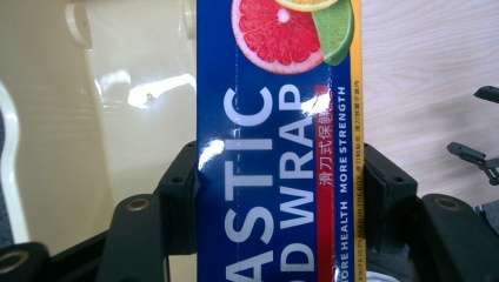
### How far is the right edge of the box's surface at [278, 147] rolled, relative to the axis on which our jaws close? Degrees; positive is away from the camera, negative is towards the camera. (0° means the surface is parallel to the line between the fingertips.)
0

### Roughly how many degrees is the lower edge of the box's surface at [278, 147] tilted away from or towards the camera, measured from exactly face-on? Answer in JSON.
{"direction": "towards", "degrees": 2}

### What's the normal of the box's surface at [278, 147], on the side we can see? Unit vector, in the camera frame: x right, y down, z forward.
(-0.01, -0.06, -1.00)

